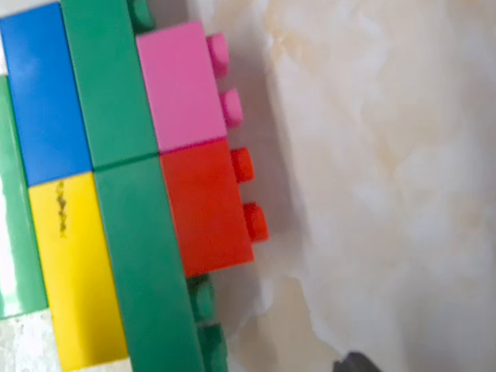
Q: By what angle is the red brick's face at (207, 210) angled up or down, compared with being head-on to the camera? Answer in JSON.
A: {"direction": "down", "degrees": 5}
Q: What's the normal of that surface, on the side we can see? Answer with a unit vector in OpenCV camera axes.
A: [0.10, 0.04, -0.99]
